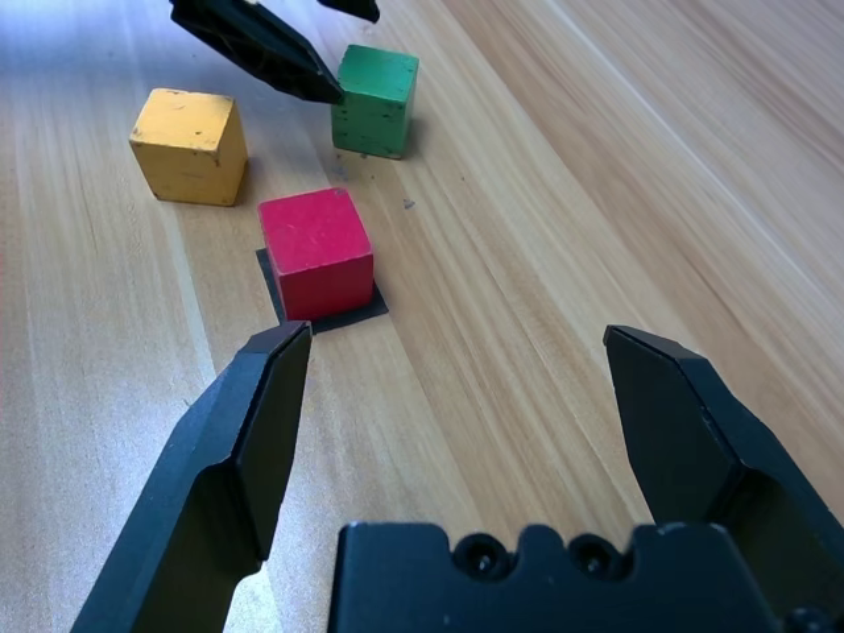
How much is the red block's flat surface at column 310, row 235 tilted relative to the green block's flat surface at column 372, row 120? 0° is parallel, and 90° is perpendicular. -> 90 degrees
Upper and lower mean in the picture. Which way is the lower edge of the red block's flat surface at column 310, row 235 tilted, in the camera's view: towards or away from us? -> Towards us
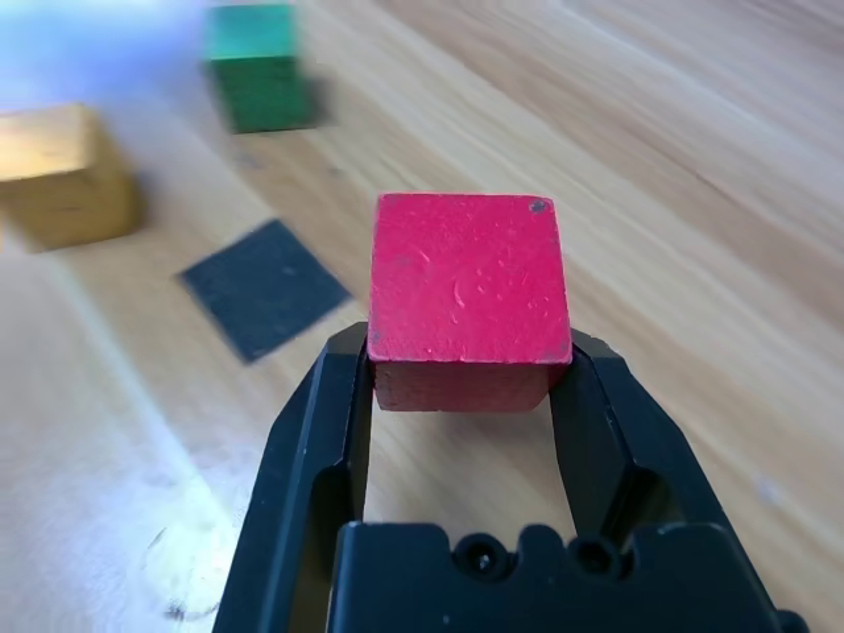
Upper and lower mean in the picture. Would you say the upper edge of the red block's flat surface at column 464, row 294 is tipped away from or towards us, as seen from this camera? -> Away from us
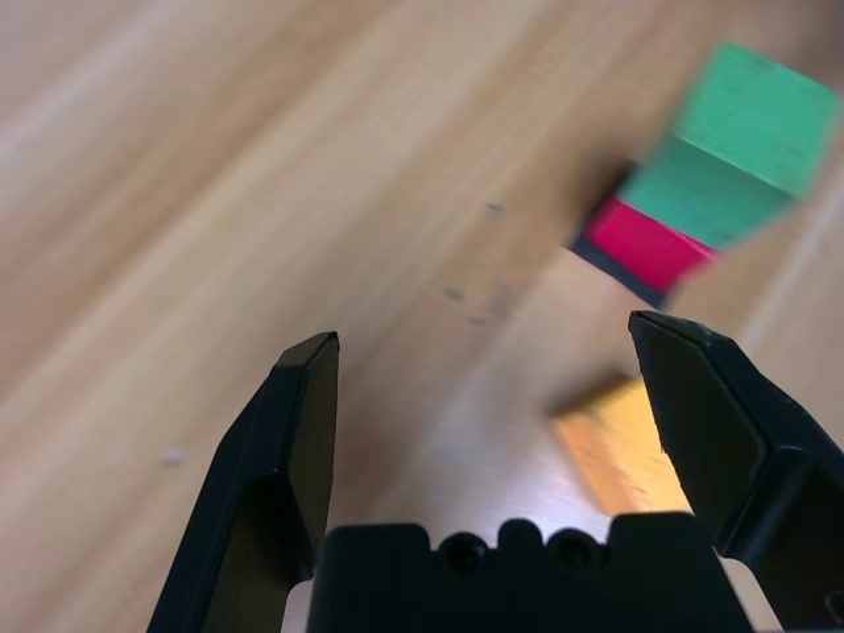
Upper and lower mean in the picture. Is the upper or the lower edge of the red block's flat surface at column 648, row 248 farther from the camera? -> The lower edge
